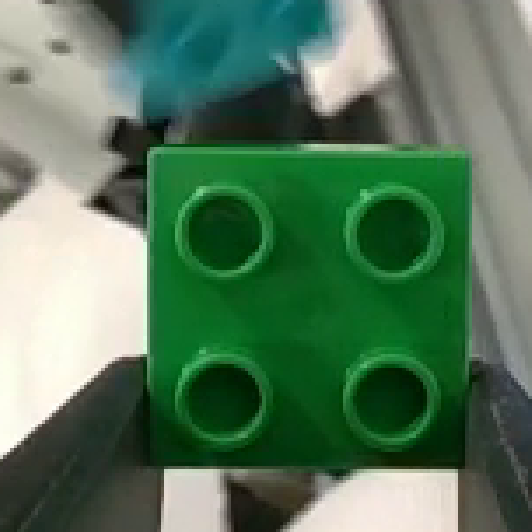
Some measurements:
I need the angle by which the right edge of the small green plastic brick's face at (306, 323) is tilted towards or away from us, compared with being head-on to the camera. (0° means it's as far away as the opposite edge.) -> 3 degrees towards
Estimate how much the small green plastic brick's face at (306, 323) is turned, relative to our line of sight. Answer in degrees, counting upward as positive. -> -8
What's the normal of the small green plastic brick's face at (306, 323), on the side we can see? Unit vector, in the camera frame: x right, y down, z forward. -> x=-0.09, y=0.09, z=-0.99
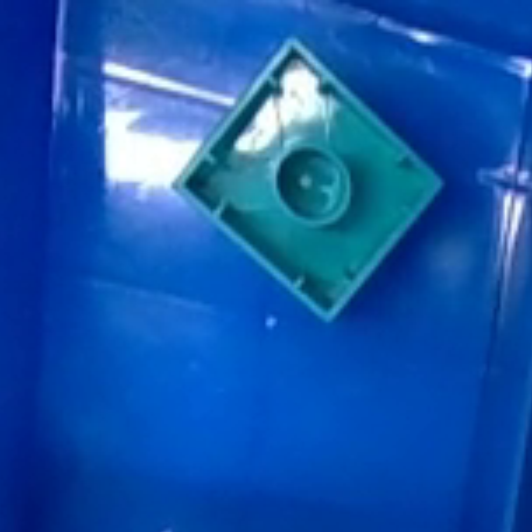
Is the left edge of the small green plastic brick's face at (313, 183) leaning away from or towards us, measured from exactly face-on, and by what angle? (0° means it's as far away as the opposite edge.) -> 5 degrees away
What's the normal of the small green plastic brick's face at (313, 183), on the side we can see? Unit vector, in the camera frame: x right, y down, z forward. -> x=-0.11, y=0.07, z=-0.99
